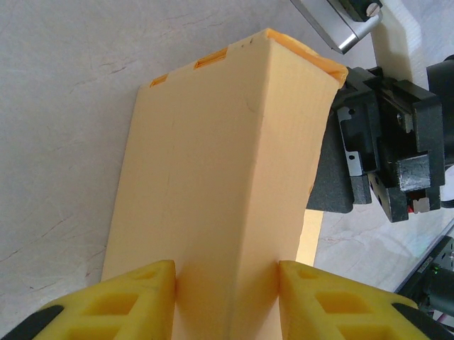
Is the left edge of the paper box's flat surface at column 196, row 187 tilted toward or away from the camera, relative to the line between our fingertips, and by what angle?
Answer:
away from the camera by 50 degrees
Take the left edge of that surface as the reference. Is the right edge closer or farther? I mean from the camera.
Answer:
closer
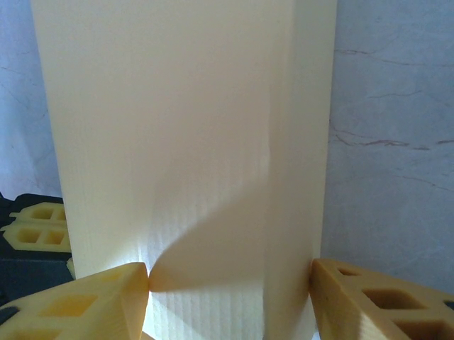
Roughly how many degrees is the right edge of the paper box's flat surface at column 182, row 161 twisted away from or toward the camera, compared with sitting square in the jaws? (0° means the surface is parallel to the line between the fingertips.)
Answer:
toward the camera by 32 degrees
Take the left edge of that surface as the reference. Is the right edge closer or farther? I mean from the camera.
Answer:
closer
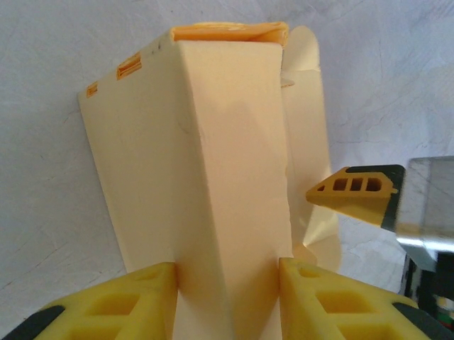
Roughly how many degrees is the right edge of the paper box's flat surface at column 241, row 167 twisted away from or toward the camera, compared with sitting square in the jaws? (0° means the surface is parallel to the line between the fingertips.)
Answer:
away from the camera by 37 degrees
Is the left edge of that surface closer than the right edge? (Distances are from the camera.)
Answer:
yep
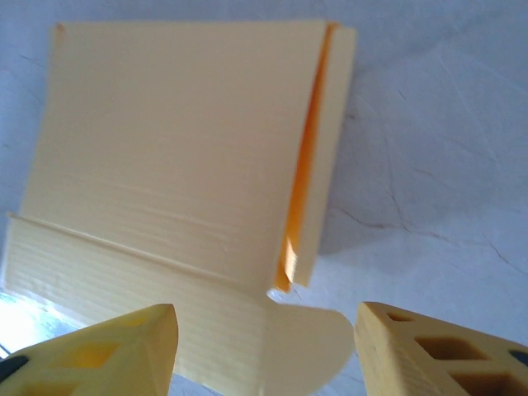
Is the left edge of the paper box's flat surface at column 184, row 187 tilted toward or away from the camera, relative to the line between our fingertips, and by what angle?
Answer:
away from the camera by 19 degrees
